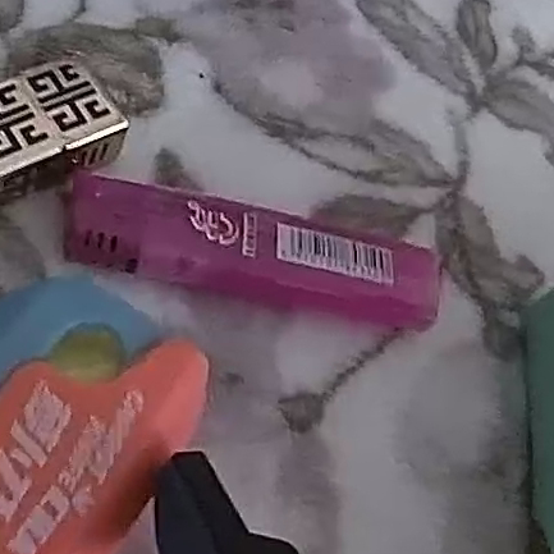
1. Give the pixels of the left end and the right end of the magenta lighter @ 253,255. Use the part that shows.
63,211 and 440,301
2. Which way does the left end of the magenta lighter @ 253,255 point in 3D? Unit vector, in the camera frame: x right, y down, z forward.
x=-0.94, y=-0.22, z=-0.27
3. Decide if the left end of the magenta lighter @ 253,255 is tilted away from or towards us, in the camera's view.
towards
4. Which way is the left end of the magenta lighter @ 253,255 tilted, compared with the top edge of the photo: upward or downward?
up
